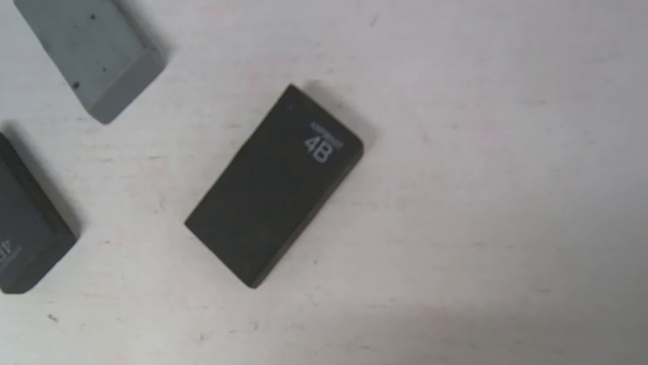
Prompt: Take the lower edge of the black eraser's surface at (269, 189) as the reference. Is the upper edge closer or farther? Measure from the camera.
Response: Farther.

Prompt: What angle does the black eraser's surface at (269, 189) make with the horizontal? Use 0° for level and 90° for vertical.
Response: 2°.

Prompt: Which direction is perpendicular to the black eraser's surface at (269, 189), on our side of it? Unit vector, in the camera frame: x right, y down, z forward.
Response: (0.00, -0.26, -0.96)

